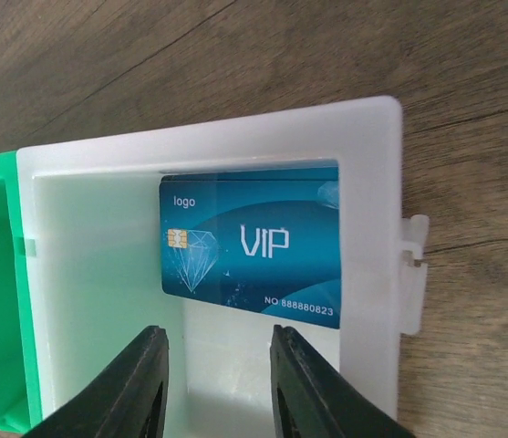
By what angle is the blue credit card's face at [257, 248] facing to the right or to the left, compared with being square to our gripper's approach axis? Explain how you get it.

Normal (right, down, forward): (-0.44, 0.15, -0.89)
Fingers: (-0.09, -0.42, 0.90)
Result: to the left by 32 degrees

